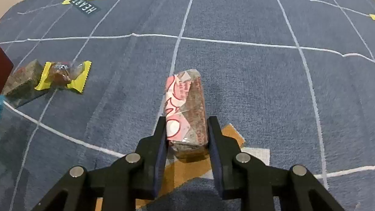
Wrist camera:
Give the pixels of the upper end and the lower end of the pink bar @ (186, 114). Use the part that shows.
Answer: (183, 69) and (189, 158)
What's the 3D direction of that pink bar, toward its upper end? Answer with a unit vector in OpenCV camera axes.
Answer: (-0.07, -0.91, 0.42)
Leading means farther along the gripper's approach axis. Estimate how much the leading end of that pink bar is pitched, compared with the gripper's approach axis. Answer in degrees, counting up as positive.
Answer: 40
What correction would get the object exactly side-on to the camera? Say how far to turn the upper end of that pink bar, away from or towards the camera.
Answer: turn it 23° towards the camera
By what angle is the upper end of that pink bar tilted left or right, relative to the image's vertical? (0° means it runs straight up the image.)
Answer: 4° left
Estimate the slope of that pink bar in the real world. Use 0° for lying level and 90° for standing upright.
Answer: 6°
